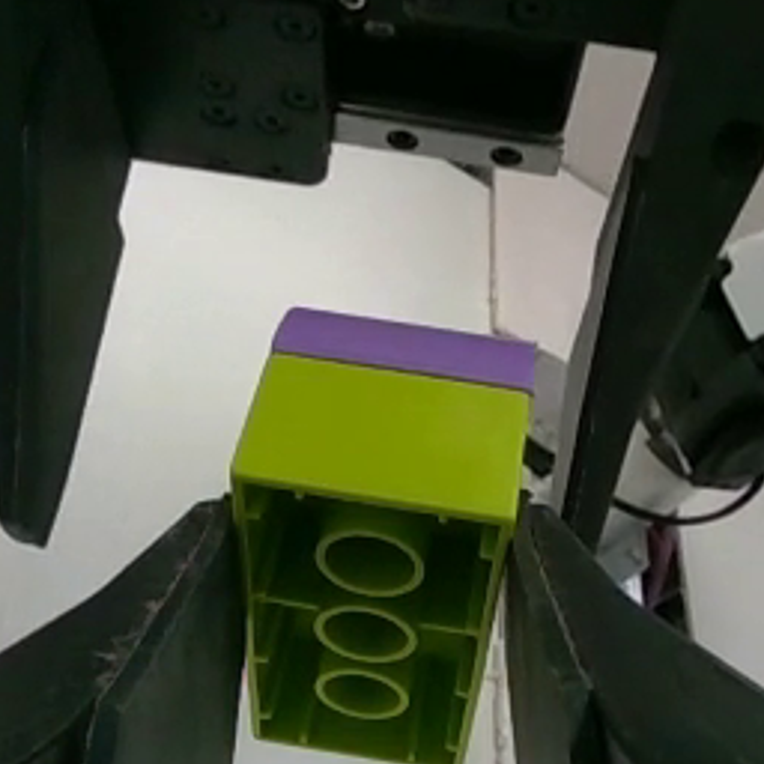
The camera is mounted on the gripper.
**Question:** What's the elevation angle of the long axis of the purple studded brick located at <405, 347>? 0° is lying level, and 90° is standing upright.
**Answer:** 31°.

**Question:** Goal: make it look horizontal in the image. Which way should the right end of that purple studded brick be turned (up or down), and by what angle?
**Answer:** Turn it up by 8°.

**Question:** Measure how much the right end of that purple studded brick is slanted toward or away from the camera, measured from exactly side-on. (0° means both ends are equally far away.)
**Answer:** Toward by 4°.

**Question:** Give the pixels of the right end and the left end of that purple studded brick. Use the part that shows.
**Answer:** <535, 367> and <275, 328>

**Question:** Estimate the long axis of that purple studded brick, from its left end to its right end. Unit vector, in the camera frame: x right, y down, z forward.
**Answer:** x=0.98, y=0.15, z=-0.09

